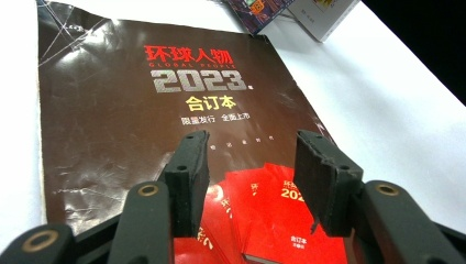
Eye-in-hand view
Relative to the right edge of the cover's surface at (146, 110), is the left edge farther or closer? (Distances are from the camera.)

closer

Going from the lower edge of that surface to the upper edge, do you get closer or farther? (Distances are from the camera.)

farther

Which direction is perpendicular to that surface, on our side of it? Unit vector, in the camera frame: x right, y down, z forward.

x=0.39, y=-0.54, z=-0.75

